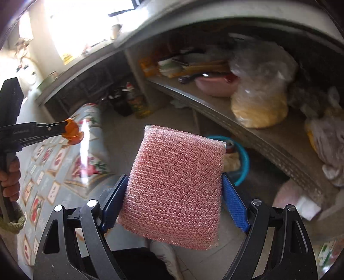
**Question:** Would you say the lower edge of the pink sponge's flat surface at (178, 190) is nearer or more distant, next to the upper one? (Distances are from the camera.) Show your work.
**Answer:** Normal (right, down, forward): [0.03, -0.53, -0.85]
Result: nearer

